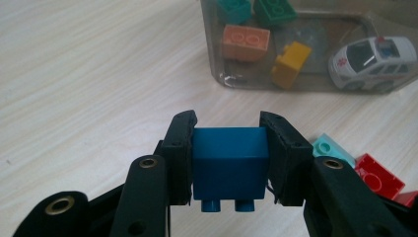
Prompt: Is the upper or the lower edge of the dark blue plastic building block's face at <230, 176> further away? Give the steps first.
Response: Normal (right, down, forward): x=0.01, y=0.34, z=-0.94
Result: The lower edge

